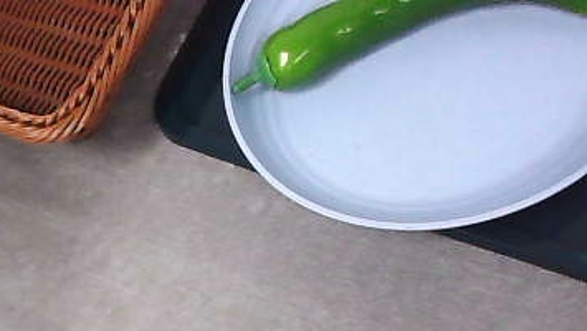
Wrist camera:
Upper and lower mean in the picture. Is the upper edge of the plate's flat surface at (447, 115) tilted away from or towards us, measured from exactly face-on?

Away from us.

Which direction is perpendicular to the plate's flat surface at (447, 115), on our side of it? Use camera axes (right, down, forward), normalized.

[-0.14, -0.50, -0.85]

